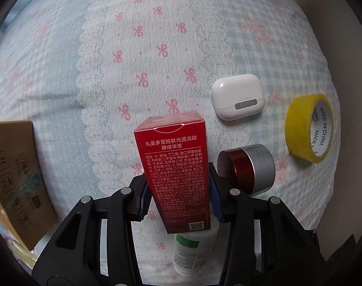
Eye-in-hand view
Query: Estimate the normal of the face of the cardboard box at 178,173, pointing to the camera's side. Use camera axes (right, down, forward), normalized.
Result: (0.01, 0.34, -0.94)
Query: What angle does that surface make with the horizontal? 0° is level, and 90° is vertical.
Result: 12°
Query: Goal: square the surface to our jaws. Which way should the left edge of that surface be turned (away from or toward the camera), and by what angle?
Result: 0°
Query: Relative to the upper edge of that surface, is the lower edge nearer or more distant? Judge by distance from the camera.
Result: more distant
